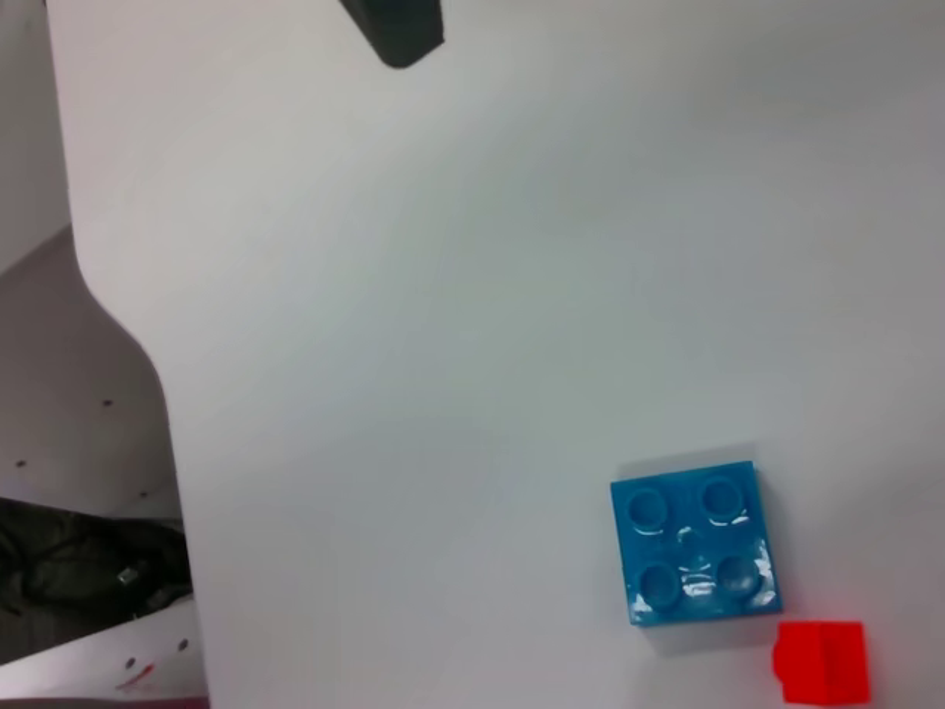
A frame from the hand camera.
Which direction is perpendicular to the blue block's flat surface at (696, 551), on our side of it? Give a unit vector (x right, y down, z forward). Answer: (-0.33, -0.29, -0.90)
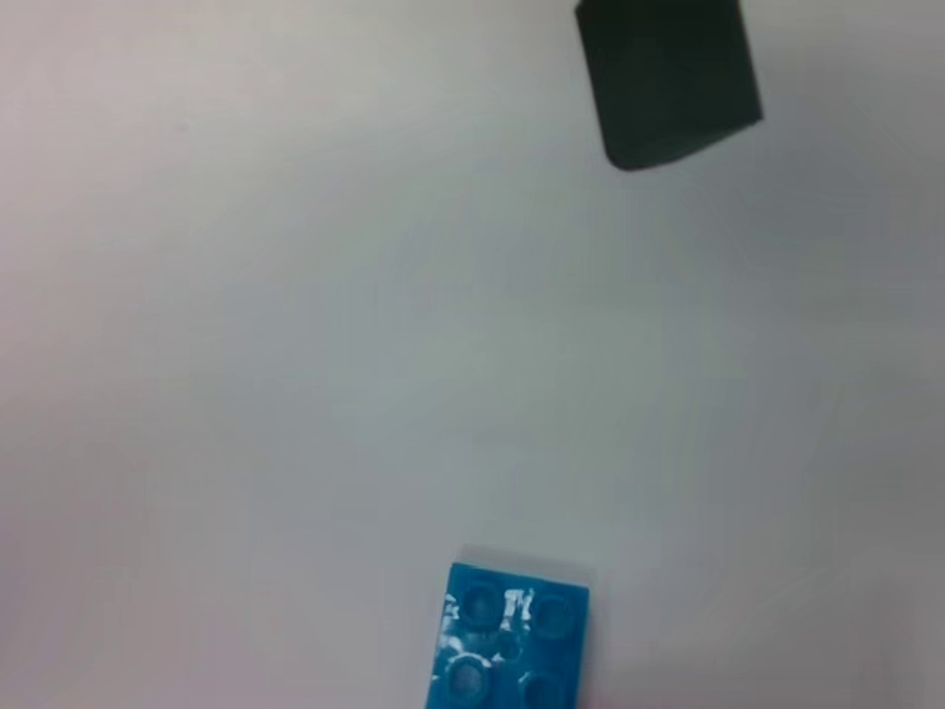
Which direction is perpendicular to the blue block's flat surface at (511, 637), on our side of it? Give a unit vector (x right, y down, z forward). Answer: (0.00, -0.35, -0.94)
